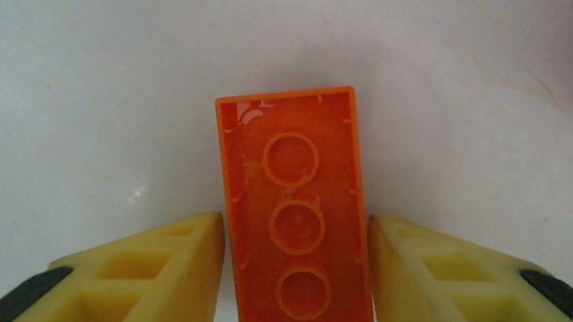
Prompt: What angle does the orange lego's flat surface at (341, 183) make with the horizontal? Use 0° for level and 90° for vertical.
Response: 1 degree.

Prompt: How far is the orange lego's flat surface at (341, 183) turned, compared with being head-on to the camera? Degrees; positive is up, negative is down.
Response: -14

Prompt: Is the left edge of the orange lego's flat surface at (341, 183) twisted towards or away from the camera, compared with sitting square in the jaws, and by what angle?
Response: Away from the camera by 3 degrees.

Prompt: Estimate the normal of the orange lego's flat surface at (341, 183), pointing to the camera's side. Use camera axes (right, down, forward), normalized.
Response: [-0.07, 0.19, -0.98]

